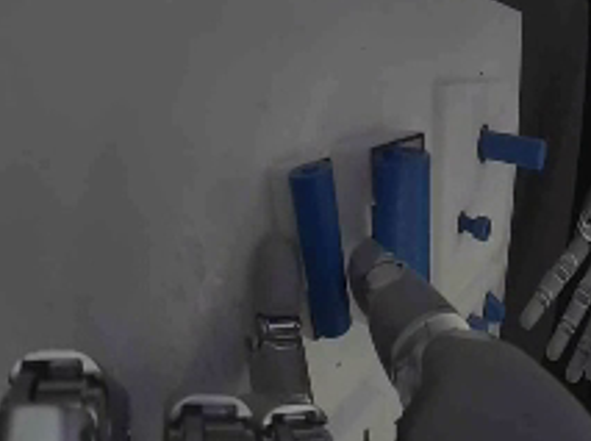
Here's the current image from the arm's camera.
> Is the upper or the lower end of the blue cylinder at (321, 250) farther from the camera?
Lower.
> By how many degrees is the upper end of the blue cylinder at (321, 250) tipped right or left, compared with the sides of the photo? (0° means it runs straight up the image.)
Left by 8 deg.
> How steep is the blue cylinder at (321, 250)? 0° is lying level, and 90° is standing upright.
2 deg.
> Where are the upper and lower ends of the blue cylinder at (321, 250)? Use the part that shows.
(308, 162) and (334, 337)
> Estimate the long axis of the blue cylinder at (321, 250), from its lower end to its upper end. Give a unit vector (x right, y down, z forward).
[-0.19, -0.95, -0.26]
